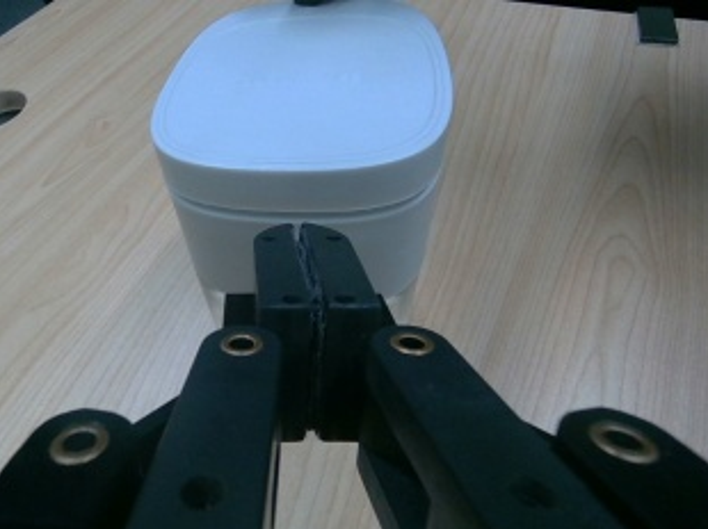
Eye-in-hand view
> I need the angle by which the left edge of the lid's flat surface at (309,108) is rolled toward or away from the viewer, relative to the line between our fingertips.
5° away from the viewer
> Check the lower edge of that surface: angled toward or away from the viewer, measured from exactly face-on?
toward the viewer
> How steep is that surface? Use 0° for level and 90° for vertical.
1°
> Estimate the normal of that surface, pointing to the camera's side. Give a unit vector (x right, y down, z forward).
[0.05, -0.62, -0.79]
